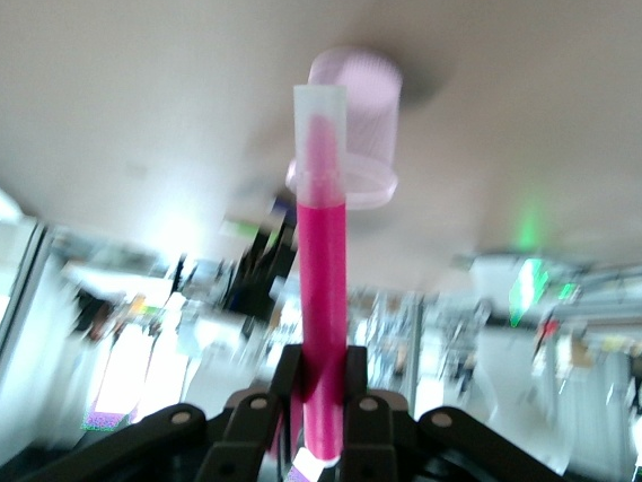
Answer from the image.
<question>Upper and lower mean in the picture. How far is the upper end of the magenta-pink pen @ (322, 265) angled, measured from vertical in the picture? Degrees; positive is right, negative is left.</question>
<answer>-1</answer>
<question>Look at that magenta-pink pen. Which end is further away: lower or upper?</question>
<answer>the lower end</answer>
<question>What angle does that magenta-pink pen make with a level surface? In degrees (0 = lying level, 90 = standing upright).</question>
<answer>60 deg</answer>
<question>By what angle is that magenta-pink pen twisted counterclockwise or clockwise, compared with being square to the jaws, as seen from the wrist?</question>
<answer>0 deg</answer>
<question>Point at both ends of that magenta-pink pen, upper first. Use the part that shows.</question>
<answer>(318, 85) and (327, 463)</answer>
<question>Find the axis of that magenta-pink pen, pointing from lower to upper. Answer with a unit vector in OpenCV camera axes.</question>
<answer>(-0.02, -0.97, -0.24)</answer>
